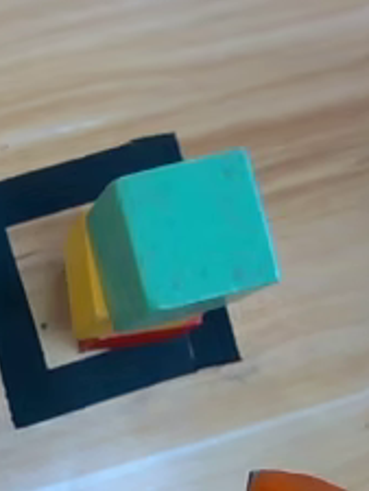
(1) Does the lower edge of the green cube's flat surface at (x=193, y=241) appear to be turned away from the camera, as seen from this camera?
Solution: no
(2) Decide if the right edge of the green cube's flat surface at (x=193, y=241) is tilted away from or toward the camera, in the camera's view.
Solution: away from the camera
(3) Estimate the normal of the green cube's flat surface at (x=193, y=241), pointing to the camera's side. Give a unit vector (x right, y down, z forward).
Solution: (0.28, -0.14, -0.95)
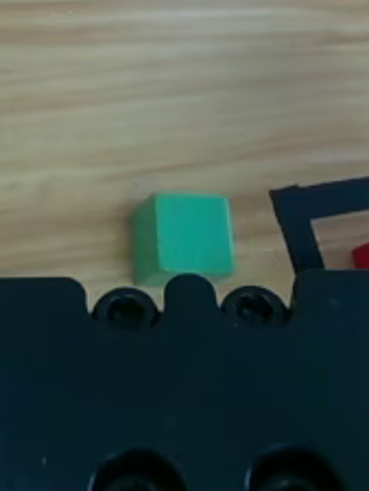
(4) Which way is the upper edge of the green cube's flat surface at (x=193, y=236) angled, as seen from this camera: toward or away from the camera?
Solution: away from the camera
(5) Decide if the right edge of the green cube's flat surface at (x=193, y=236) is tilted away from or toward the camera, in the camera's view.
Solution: away from the camera
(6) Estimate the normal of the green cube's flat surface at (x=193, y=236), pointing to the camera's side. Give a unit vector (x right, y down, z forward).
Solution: (0.33, -0.28, -0.90)
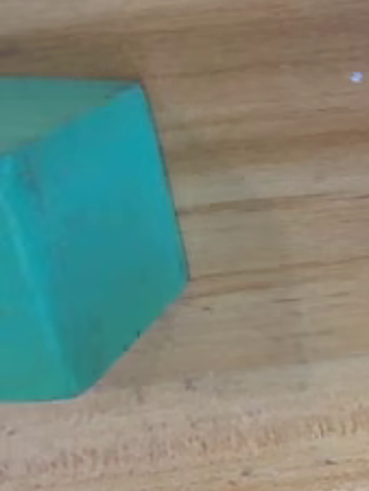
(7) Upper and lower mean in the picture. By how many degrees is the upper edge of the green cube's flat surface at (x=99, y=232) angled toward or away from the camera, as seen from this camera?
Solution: away from the camera by 1 degree
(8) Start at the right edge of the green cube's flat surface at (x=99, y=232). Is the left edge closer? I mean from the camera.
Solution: yes
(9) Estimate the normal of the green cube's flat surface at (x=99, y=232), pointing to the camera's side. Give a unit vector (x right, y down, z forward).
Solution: (0.90, 0.00, -0.44)
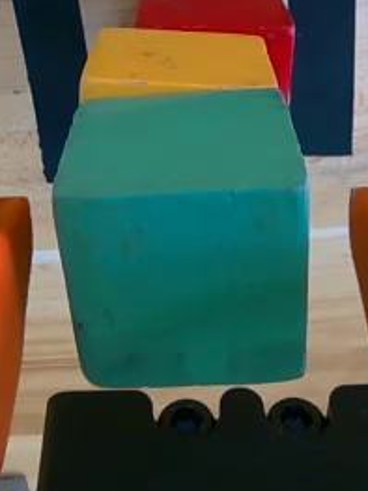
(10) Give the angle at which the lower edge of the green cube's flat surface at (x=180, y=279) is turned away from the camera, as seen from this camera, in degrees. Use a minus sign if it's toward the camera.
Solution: 30
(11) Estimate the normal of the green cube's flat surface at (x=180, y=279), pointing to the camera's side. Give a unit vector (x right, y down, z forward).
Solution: (0.01, 0.46, -0.89)
